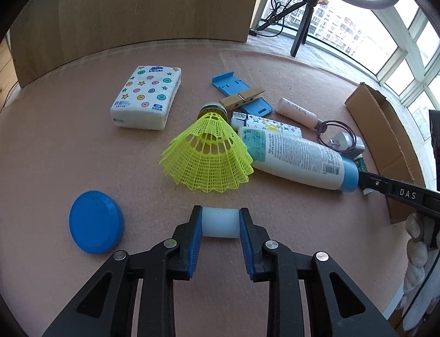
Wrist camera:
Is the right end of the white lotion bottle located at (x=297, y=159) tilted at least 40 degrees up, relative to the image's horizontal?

no

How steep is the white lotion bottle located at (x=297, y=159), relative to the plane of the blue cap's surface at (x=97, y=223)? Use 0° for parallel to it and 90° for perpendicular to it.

4 degrees

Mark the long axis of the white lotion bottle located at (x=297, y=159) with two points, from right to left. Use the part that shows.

(x=357, y=183) and (x=235, y=138)

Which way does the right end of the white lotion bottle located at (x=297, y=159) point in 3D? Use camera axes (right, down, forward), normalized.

[0.96, 0.29, 0.00]

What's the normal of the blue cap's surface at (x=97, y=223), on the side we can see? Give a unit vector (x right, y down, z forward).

[0.20, -0.40, -0.90]

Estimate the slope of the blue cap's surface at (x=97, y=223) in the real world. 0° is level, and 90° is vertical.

1 degree

